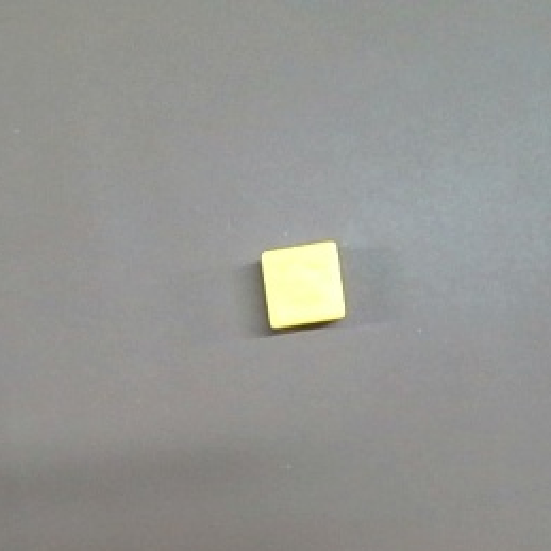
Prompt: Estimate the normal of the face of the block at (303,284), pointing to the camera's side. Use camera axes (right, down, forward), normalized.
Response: (0.00, -0.02, -1.00)

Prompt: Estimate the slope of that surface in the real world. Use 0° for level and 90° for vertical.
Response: 3 degrees

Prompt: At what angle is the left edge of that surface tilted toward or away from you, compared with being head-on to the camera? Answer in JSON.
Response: {"direction": "toward", "degrees": 2}

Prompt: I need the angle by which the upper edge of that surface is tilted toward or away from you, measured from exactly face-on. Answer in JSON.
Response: {"direction": "none", "degrees": 0}

